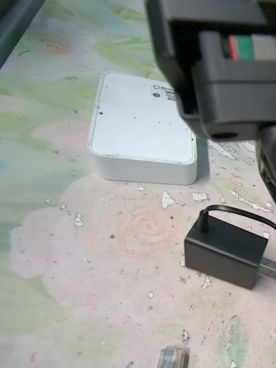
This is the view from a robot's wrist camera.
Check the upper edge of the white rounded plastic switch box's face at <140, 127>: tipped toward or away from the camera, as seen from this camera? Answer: Away
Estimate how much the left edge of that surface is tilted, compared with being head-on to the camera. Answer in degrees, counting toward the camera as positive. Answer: -4
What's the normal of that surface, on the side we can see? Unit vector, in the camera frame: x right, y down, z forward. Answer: [-0.09, -0.69, -0.72]
